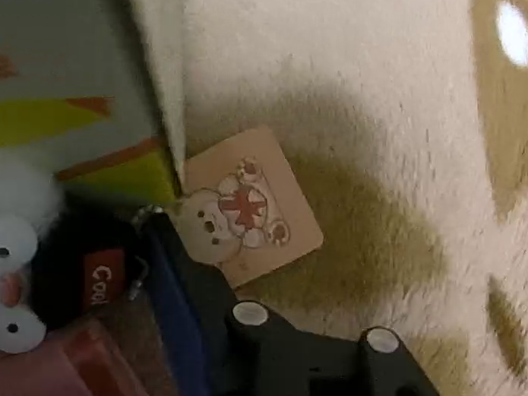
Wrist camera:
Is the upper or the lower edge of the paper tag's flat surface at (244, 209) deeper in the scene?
Upper

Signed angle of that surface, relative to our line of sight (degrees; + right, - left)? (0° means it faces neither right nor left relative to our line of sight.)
3

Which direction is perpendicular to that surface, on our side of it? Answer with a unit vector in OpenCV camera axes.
x=0.09, y=-0.28, z=-0.96

